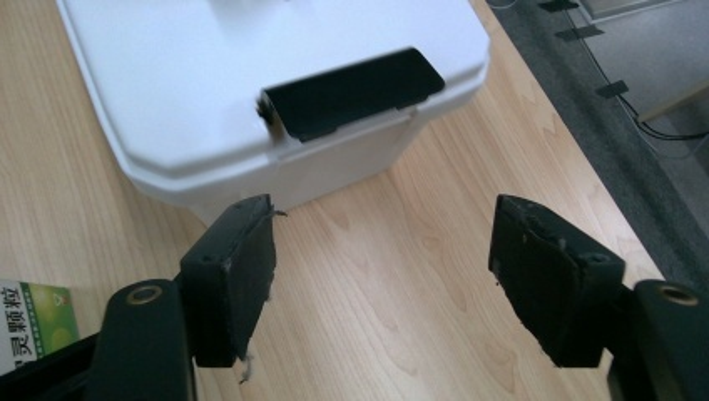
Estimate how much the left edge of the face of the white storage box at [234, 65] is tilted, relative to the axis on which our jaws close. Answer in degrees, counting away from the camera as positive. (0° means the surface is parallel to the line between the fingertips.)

-10

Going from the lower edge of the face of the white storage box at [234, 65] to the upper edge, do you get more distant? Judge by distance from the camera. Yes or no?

yes

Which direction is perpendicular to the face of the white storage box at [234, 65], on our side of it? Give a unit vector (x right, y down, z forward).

x=0.19, y=-0.29, z=-0.94

